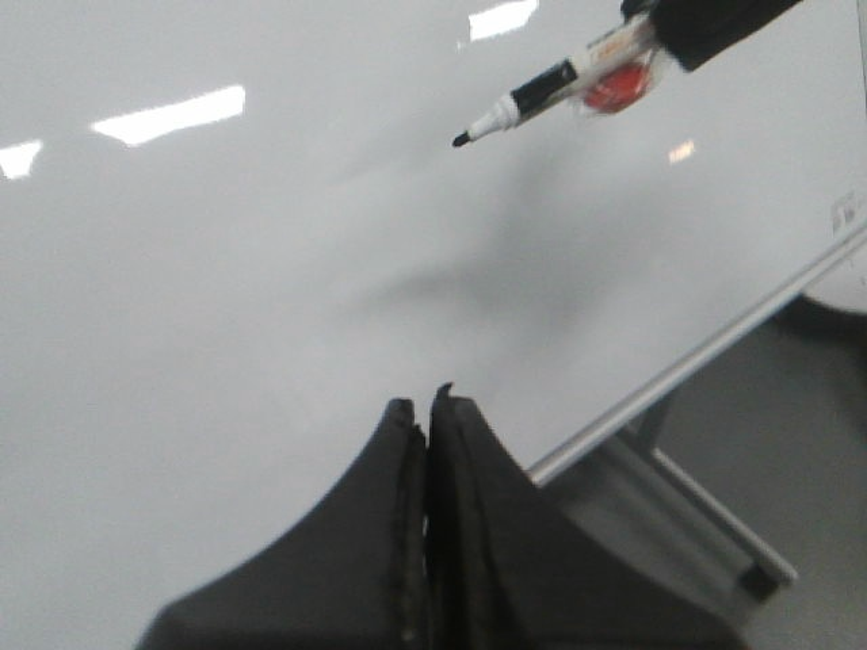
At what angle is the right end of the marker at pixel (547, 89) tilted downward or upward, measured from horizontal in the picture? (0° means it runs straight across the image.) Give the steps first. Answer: Ends: right (653, 28); left (452, 144)
Result: 30 deg up
